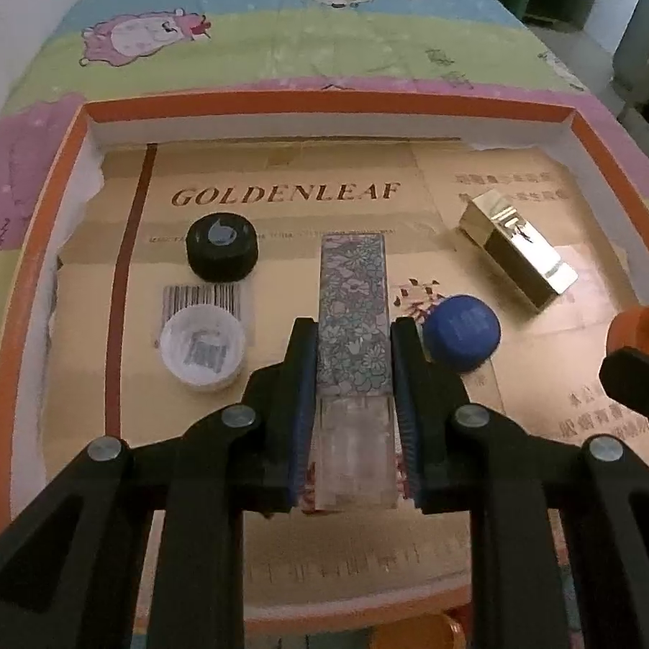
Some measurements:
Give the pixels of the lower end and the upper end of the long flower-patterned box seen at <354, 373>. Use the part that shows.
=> <352, 511> and <355, 232>
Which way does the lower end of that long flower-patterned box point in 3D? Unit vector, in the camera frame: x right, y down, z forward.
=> x=-0.04, y=0.93, z=-0.38
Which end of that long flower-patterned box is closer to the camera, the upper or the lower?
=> The lower end.
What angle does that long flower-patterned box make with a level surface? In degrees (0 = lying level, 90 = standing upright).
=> 5 degrees.
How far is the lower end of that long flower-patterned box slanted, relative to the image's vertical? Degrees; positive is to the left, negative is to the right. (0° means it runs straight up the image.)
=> 1
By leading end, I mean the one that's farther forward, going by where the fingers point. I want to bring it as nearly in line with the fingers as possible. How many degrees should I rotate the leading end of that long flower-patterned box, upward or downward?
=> Turn it downward by 38 degrees.
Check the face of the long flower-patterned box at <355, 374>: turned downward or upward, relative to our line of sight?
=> Upward.
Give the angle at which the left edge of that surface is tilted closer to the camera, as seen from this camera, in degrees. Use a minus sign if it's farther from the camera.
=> 4
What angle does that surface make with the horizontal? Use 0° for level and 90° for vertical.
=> 6 degrees.
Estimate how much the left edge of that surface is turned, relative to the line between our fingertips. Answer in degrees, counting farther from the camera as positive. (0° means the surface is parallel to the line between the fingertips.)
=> -3
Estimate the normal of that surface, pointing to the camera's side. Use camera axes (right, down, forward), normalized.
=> x=0.01, y=-0.38, z=-0.93
